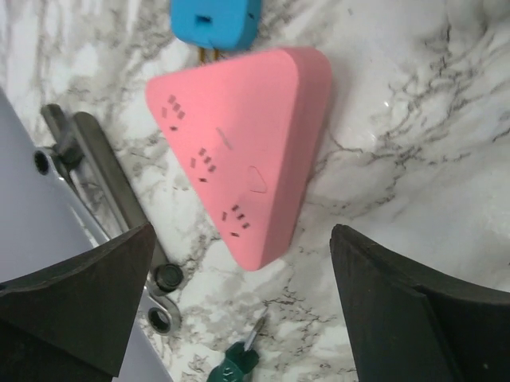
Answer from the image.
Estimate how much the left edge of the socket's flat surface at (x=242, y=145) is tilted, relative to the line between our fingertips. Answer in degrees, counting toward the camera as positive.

-41

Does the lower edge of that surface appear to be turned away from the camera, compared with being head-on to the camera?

yes

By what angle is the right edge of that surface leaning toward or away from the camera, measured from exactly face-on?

toward by 45 degrees

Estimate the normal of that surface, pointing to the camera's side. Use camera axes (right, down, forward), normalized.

(-0.67, 0.28, -0.69)

